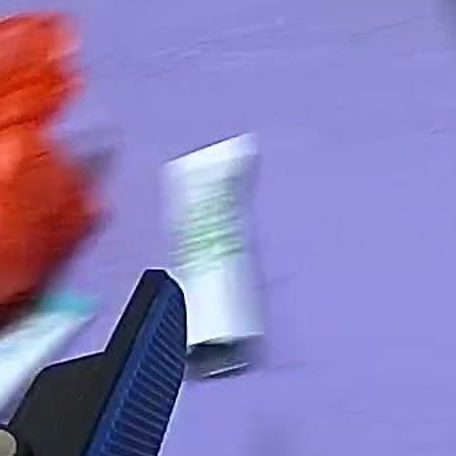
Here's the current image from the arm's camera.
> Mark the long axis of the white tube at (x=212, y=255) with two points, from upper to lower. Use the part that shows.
(x=201, y=136) and (x=225, y=374)
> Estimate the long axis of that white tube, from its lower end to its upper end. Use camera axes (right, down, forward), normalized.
(-0.07, -0.56, 0.83)
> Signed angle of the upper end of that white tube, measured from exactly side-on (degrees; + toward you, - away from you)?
-56
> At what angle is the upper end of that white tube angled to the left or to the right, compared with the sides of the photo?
6 degrees to the left
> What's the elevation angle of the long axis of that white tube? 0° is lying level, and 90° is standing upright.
4 degrees
